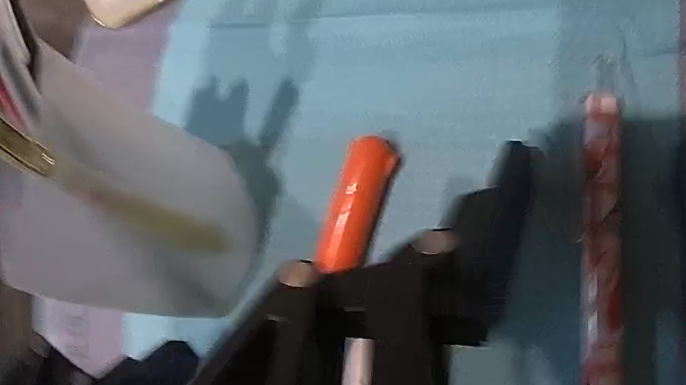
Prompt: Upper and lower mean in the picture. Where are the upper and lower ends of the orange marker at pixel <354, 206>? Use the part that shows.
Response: <380, 137> and <331, 276>

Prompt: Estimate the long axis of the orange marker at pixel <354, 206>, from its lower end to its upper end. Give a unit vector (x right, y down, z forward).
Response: (0.38, -0.92, -0.09)

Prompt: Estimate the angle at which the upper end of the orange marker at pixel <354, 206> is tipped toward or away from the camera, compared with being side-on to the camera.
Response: toward by 6 deg

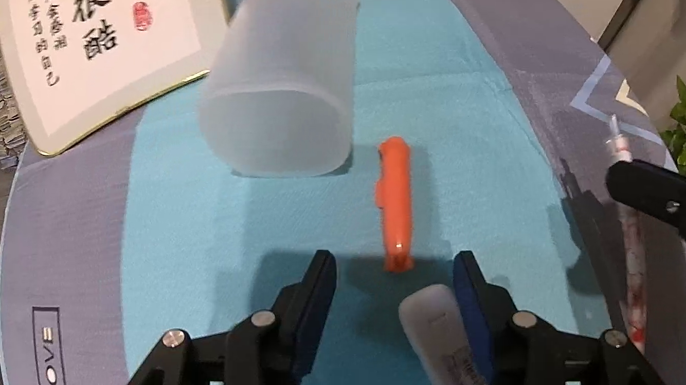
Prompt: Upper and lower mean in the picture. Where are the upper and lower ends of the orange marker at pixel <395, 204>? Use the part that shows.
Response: <393, 136> and <398, 272>

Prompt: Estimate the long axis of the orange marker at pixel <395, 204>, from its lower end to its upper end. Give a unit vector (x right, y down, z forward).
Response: (0.04, -0.91, 0.41)

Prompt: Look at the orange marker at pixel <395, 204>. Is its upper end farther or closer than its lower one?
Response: farther

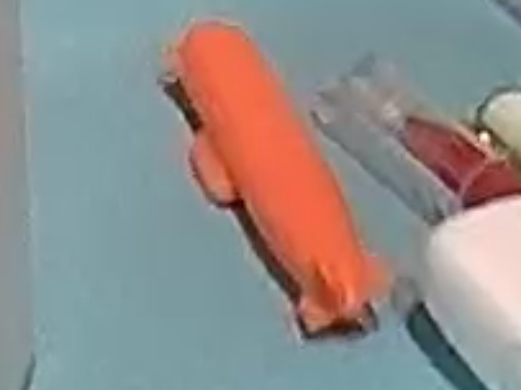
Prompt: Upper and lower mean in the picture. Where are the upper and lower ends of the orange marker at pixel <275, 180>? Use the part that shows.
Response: <186, 28> and <361, 334>

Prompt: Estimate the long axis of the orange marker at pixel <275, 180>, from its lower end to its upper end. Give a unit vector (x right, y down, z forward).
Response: (-0.34, -0.62, 0.70)

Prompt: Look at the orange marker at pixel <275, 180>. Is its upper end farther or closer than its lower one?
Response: farther

